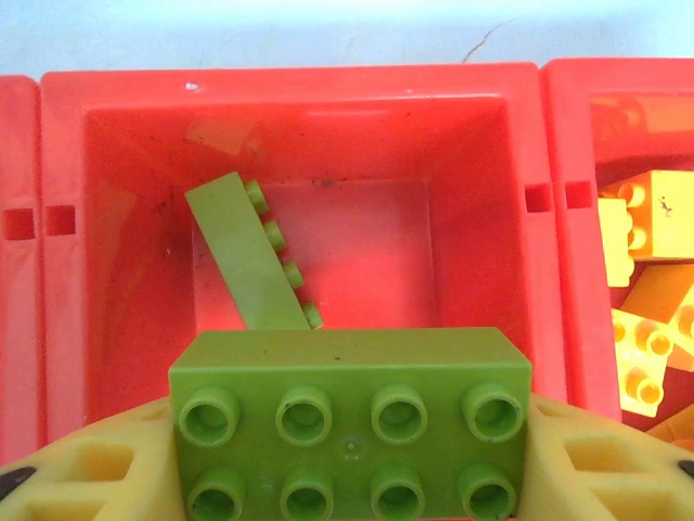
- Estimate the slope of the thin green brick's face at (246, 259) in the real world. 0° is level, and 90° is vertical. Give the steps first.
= Normal (right, down, forward): (0.07, -0.06, -1.00)
Up: (0.07, -0.06, -1.00)
Result: 1 degree
